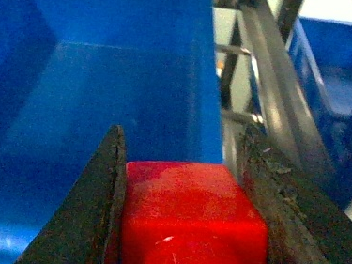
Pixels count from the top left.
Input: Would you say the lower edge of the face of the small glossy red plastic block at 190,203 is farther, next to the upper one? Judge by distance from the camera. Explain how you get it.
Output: Normal (right, down, forward): (0.04, -0.94, -0.34)
Result: No.
